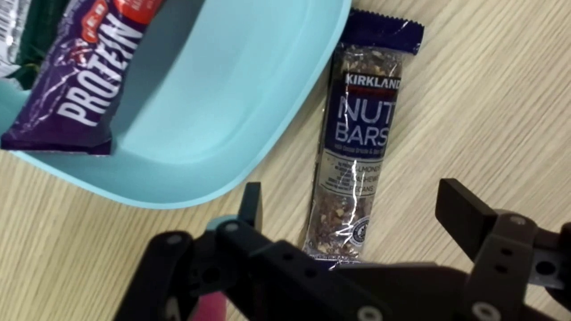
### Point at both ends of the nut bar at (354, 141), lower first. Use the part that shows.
(331, 262) and (379, 12)

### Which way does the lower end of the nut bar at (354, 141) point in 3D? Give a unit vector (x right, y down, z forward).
x=-0.12, y=0.94, z=0.31

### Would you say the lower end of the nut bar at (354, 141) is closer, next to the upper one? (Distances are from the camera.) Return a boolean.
false

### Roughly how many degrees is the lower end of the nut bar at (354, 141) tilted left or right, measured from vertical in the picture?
left by 11°

